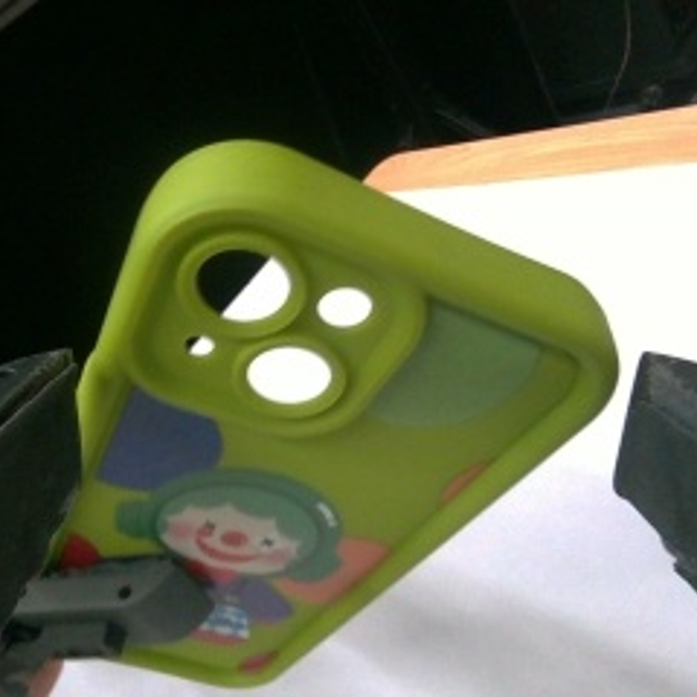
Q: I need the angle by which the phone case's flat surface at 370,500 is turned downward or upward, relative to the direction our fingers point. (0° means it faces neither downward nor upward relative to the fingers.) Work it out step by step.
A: Normal (right, down, forward): (-0.01, 0.61, -0.79)
Fingers: (-0.10, -0.31, 0.95)
Result: 20° down
